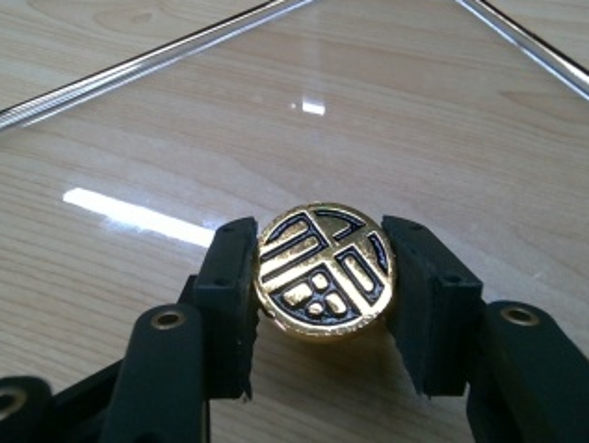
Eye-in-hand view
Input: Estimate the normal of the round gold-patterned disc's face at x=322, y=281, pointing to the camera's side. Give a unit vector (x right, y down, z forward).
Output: [-0.05, -0.49, -0.87]
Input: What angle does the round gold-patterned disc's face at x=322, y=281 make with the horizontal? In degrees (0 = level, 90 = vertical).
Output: 2°
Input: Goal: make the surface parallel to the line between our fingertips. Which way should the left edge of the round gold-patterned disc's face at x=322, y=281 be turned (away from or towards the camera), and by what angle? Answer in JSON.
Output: {"turn": "towards", "degrees": 5}
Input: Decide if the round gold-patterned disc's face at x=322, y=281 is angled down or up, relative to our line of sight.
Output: Up
